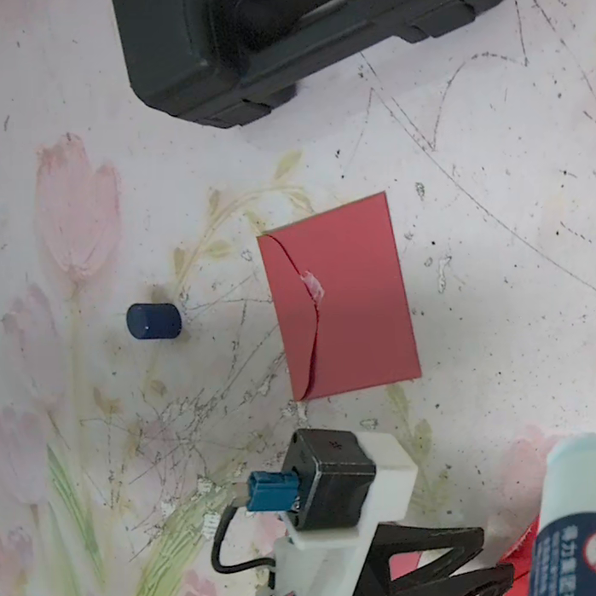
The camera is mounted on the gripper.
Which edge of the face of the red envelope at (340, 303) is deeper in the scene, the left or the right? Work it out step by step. Normal (right, down, forward): [-0.73, 0.02, -0.69]
Result: left
